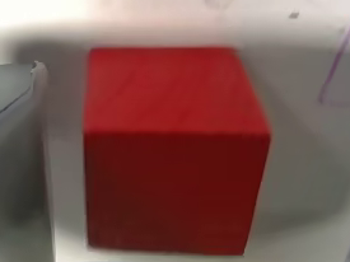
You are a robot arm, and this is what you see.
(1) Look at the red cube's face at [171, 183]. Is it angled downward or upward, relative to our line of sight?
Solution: downward
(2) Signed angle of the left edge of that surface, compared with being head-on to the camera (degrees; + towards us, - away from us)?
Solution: 6
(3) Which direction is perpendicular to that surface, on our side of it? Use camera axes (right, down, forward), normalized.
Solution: x=0.09, y=0.51, z=-0.86
